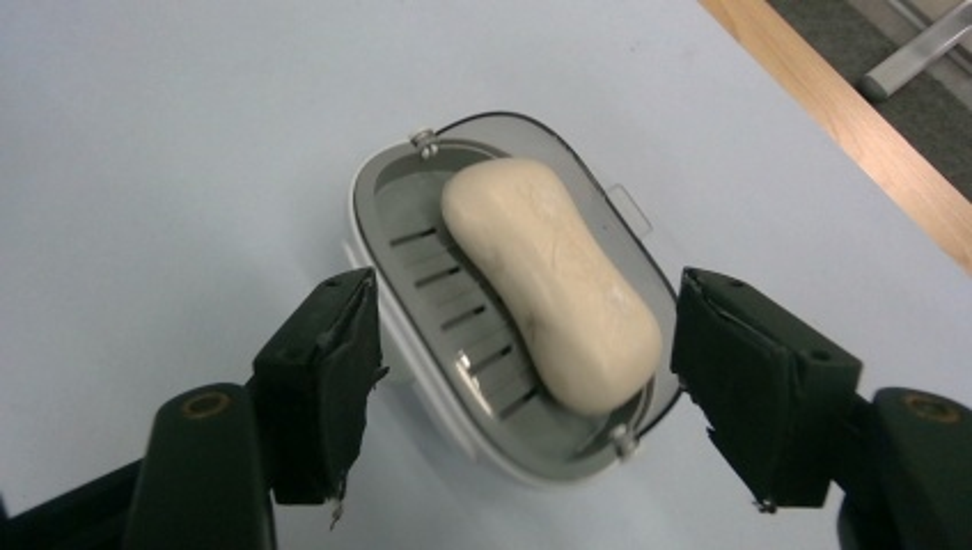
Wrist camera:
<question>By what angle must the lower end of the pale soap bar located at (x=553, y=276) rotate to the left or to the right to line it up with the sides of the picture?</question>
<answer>turn it left by 33 degrees</answer>
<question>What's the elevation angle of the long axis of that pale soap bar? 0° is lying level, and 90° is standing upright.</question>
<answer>2 degrees</answer>
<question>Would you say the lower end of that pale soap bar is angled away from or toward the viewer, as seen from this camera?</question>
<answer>toward</answer>
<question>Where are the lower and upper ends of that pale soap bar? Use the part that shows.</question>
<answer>(x=632, y=397) and (x=476, y=160)</answer>
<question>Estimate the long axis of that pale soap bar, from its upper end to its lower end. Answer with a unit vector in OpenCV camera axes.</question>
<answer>[0.52, 0.83, -0.21]</answer>
